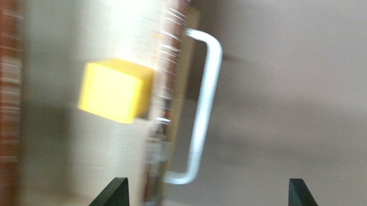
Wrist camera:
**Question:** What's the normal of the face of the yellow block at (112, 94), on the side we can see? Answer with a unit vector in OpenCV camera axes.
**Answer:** [-0.25, 0.26, -0.93]

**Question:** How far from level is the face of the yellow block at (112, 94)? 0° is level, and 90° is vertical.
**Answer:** 0°

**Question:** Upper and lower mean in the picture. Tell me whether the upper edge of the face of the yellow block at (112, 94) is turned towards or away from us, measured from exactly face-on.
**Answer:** towards us

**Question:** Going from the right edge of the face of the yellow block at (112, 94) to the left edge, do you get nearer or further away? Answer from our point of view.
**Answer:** further away

